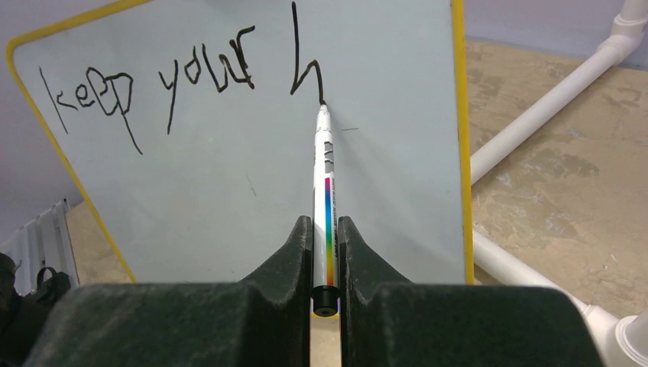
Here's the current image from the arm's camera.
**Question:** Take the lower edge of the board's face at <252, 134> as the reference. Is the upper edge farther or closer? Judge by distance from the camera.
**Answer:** closer

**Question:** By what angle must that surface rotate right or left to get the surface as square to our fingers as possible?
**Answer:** turn it right by 16 degrees

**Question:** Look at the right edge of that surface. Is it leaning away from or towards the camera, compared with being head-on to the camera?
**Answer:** towards

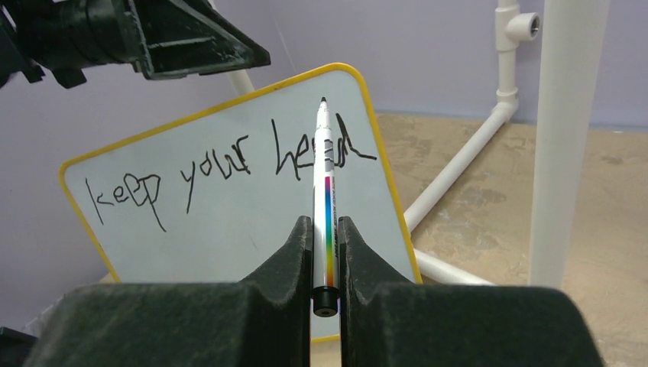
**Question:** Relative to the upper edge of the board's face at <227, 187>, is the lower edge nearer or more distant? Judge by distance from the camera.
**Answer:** more distant

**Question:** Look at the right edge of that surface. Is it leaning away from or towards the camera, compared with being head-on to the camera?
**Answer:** towards

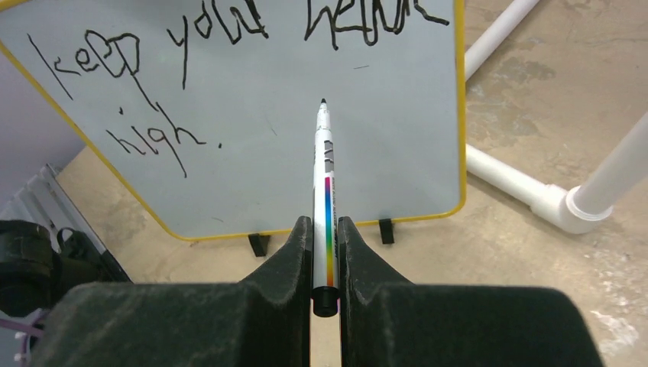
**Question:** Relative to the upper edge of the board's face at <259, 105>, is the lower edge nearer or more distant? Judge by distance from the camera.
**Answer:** more distant

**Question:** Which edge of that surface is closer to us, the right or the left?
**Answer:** right

